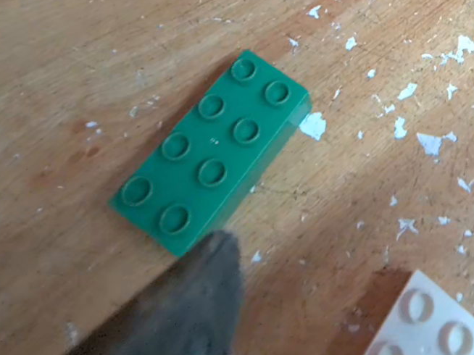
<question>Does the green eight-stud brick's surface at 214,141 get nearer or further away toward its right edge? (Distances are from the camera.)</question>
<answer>nearer</answer>
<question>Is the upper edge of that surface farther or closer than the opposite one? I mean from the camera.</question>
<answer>farther</answer>
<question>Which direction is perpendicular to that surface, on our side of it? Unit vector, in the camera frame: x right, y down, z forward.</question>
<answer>x=-0.21, y=-0.22, z=-0.95</answer>
